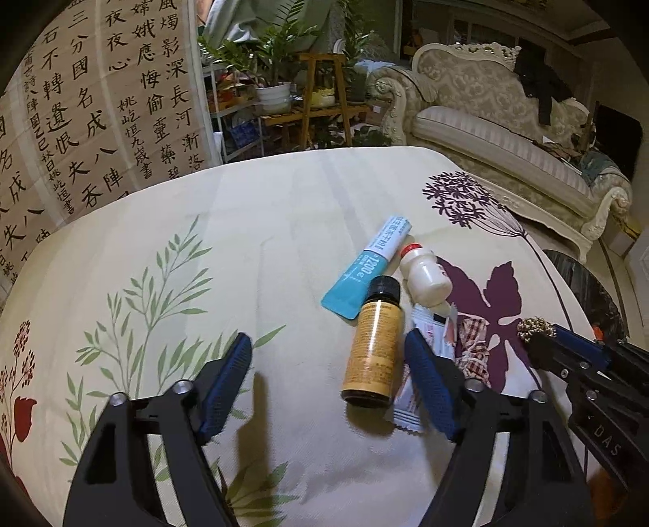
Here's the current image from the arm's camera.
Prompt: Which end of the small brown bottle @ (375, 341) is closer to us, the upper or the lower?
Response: Lower

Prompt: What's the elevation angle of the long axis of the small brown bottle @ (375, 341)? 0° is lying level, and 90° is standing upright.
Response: 2°

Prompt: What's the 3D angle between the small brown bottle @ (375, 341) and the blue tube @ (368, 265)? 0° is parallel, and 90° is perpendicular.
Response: 23°

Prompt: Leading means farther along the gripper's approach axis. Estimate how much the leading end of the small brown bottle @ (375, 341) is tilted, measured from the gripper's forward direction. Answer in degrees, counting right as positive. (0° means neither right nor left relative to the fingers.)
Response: 18

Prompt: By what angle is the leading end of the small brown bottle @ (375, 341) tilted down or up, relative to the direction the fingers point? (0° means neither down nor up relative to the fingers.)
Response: 33° up

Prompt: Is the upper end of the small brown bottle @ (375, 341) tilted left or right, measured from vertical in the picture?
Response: Right

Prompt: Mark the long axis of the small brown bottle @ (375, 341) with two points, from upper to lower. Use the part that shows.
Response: (386, 275) and (362, 406)

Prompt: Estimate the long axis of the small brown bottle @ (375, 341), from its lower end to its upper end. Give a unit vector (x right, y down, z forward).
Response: x=0.26, y=-0.70, z=0.67

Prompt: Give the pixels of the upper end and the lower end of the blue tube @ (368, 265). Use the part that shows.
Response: (403, 217) and (332, 313)

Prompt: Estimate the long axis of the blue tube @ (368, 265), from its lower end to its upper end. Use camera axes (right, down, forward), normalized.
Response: x=0.59, y=-0.67, z=0.45

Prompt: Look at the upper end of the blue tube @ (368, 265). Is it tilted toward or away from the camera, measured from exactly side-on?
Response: Away

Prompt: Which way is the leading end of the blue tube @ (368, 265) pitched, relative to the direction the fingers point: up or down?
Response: Up

